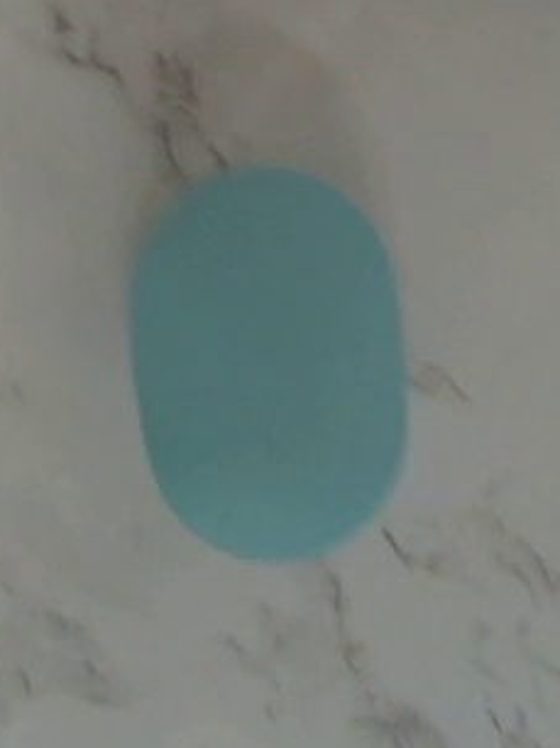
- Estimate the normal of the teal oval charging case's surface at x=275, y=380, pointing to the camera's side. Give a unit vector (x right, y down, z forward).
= [0.18, 0.26, -0.95]
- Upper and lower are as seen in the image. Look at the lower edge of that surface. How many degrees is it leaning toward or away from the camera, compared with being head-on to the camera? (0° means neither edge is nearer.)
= 16 degrees away.
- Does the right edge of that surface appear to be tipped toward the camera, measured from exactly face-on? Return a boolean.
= False
